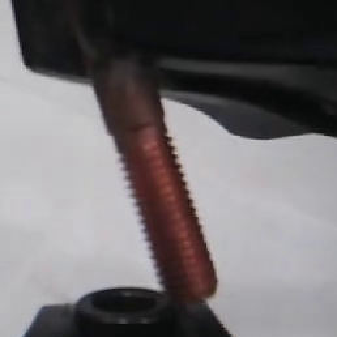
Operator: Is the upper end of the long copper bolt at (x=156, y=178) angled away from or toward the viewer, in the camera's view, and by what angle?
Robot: 3 degrees toward
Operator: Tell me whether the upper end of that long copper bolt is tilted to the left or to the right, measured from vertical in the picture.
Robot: Left
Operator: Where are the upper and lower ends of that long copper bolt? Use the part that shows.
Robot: (x=114, y=57) and (x=199, y=301)
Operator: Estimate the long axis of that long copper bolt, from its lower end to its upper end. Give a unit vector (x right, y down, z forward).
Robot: (-0.33, -0.94, -0.05)
